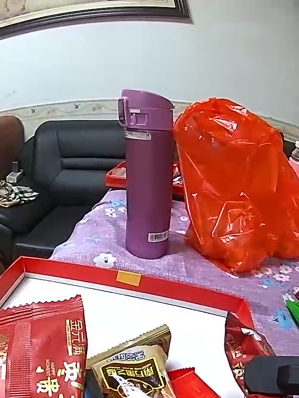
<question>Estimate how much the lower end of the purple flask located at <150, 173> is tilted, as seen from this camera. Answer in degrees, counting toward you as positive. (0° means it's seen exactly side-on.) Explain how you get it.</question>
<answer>Ends: lower <146, 258>; upper <146, 89>
Axis, upper to lower (right, down, forward): (-0.05, 0.95, 0.32)
Result: -15</answer>
